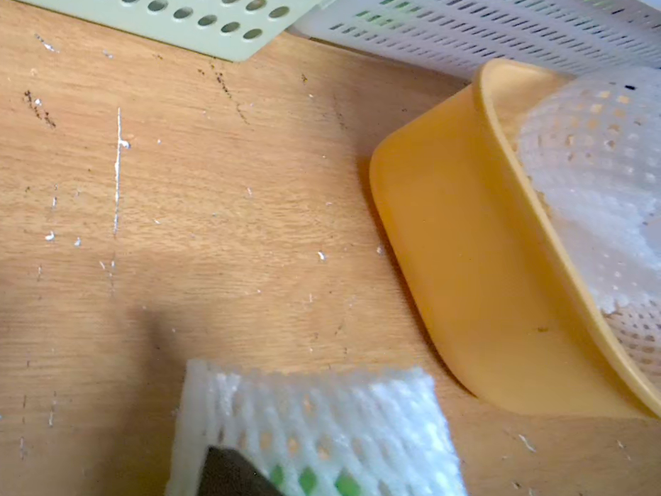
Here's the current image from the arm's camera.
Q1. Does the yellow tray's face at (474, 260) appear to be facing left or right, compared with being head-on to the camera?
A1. left

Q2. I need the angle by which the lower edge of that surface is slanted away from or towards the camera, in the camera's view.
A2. 7° away from the camera

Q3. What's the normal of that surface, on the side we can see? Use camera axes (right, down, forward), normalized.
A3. [-0.66, 0.09, -0.74]

